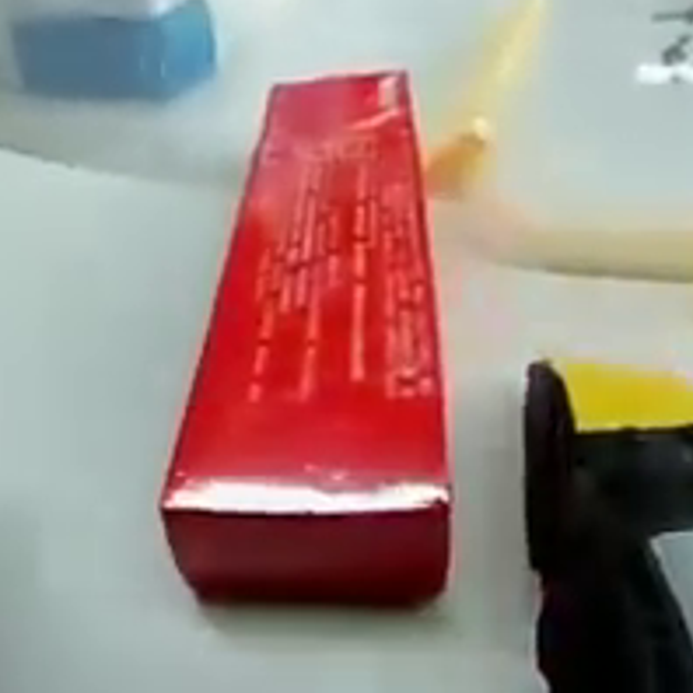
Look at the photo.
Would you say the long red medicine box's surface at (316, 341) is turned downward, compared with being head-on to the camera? Nope.
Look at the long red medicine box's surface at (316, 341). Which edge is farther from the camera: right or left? The left edge.
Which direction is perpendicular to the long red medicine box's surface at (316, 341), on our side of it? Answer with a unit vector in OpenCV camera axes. [-0.08, -0.71, -0.70]
